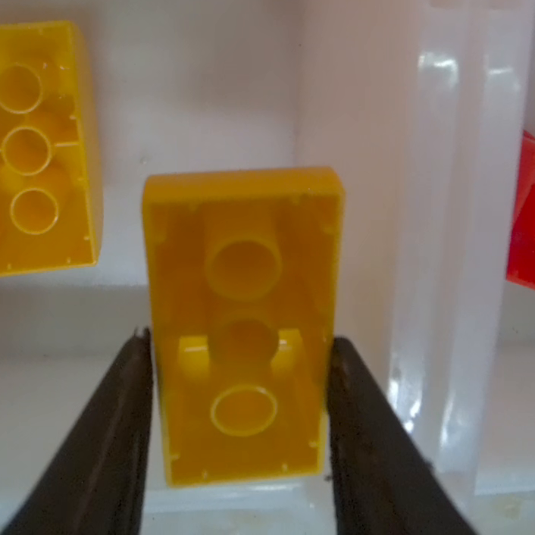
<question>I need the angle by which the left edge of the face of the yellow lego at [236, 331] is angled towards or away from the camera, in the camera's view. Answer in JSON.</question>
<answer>{"direction": "towards", "degrees": 5}</answer>
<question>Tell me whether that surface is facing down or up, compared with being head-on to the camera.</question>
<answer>down</answer>
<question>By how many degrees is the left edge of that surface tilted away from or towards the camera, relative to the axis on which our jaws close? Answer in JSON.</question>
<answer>{"direction": "towards", "degrees": 3}</answer>
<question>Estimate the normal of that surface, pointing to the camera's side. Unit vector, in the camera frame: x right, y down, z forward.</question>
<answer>[0.12, 0.58, -0.81]</answer>
